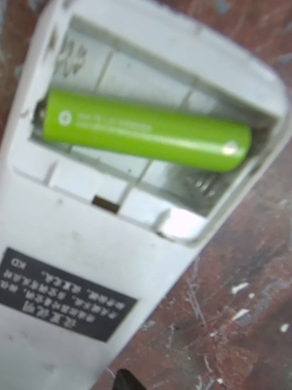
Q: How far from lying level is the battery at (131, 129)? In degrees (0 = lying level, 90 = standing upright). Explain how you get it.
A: Ends: right (246, 154); left (37, 109)
Axis, left to right (right, down, forward): (0.89, 0.22, 0.40)
Up: (0.31, 0.35, -0.88)
Result: 0 degrees
